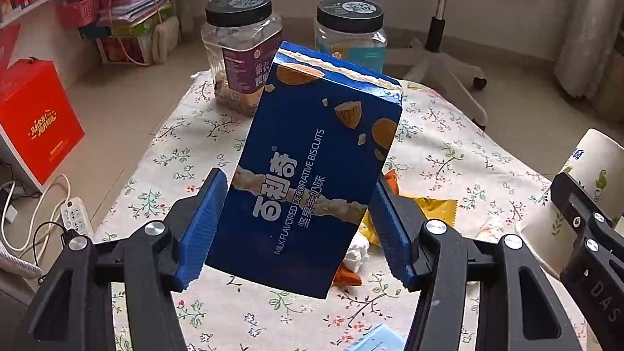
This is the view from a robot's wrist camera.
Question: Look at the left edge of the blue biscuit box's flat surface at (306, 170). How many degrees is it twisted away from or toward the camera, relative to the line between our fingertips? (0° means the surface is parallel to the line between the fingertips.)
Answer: 0°

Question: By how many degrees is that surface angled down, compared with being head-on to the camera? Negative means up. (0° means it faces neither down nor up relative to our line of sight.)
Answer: 10

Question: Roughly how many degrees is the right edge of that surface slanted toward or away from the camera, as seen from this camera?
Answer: away by 3°

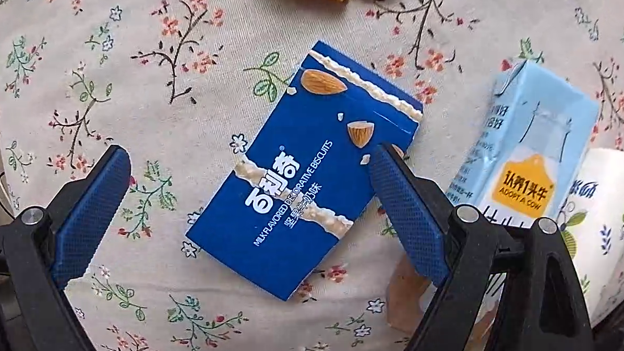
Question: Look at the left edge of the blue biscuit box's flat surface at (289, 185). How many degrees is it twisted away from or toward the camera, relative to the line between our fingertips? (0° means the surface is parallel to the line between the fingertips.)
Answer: away by 14°

